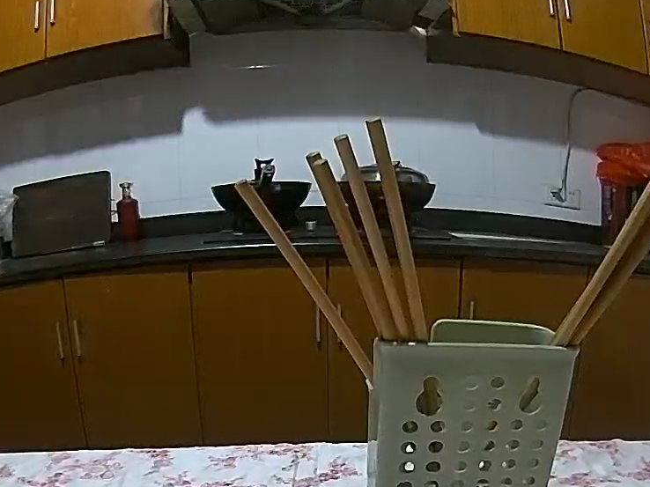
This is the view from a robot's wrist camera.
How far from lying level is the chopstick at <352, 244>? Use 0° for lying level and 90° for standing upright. 63 deg.
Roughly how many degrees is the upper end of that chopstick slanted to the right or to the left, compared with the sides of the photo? Left by 22 deg.
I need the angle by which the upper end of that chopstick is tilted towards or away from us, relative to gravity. Towards by 19 deg.
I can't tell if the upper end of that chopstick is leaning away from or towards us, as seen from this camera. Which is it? Towards.
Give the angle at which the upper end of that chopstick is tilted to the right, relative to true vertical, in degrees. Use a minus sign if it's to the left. -21
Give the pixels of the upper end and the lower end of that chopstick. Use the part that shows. <313, 151> and <388, 338>
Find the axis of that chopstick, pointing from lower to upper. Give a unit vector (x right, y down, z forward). [-0.36, -0.87, -0.34]
